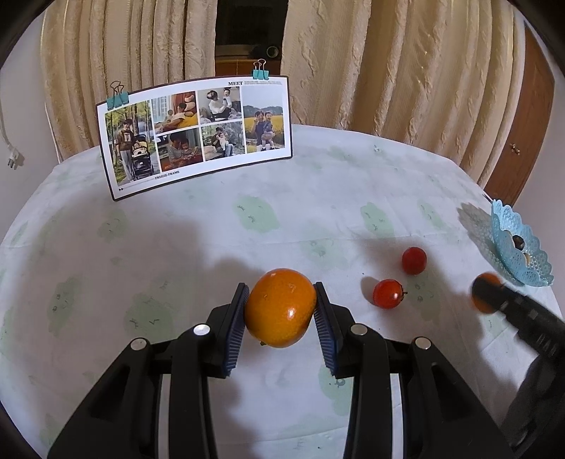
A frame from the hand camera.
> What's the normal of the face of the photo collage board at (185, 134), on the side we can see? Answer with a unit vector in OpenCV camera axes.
[0.49, 0.40, -0.77]
